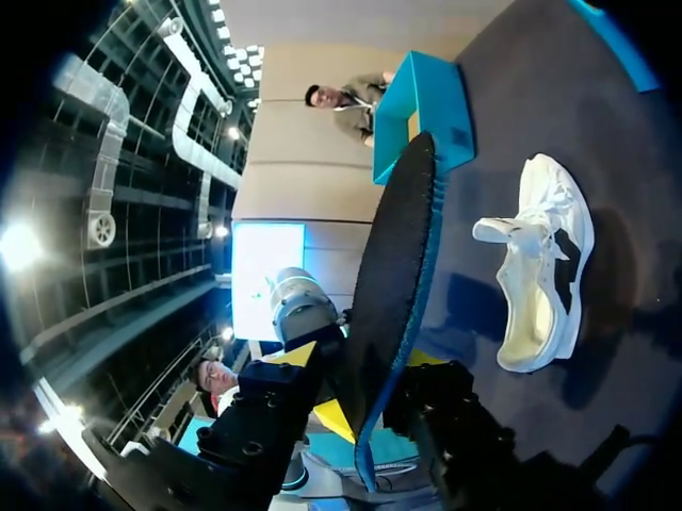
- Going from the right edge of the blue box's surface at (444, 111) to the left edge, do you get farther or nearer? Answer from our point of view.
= nearer
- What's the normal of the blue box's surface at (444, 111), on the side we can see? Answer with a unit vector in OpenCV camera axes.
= [0.13, 0.05, -0.99]
